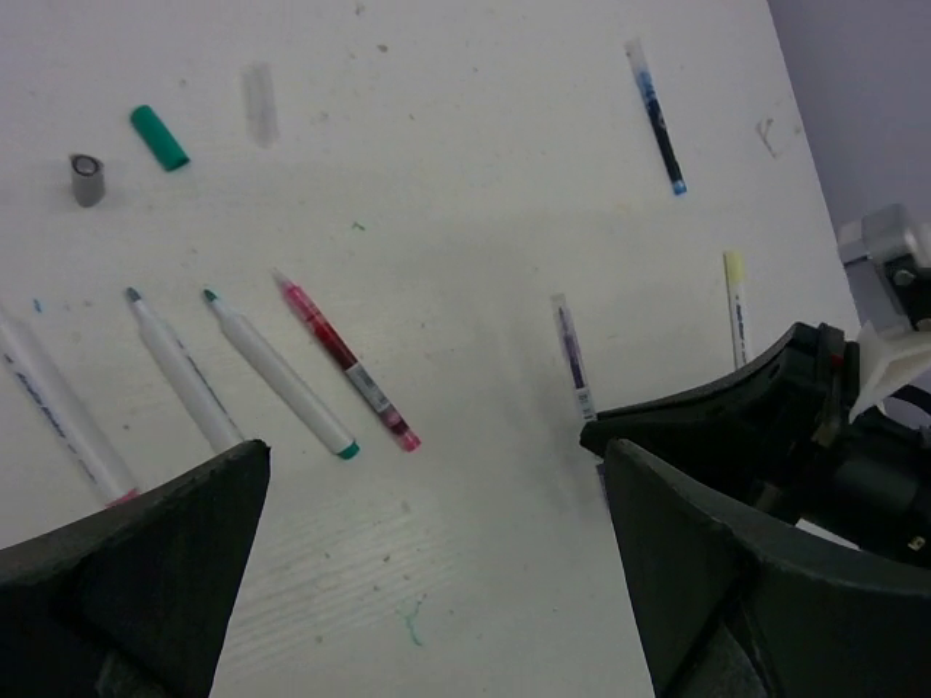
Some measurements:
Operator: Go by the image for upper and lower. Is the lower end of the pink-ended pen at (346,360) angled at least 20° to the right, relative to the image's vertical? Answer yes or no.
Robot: Yes
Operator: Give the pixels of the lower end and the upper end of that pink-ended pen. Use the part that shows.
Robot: (415,448) and (275,269)
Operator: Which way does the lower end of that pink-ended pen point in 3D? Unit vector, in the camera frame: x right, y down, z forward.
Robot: (0.59, 0.80, 0.15)
